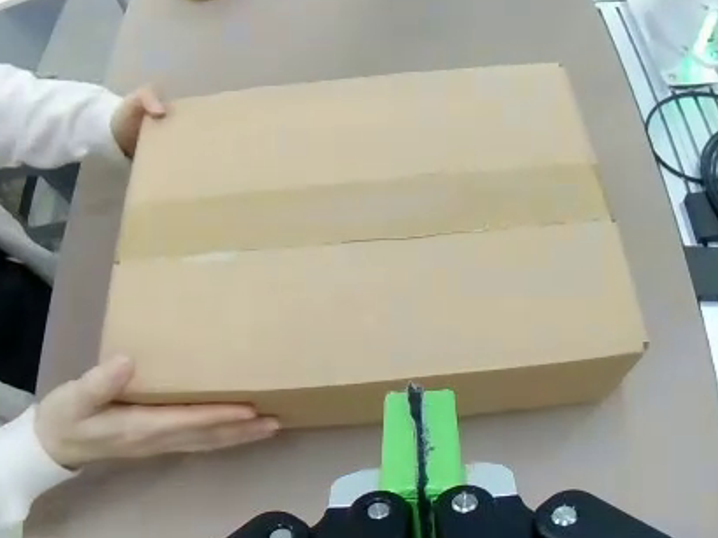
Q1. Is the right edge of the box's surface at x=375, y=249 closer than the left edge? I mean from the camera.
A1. Yep

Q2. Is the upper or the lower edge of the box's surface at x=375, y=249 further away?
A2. Upper

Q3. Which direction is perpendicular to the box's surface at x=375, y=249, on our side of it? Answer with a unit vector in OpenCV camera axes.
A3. [-0.15, -0.43, -0.89]

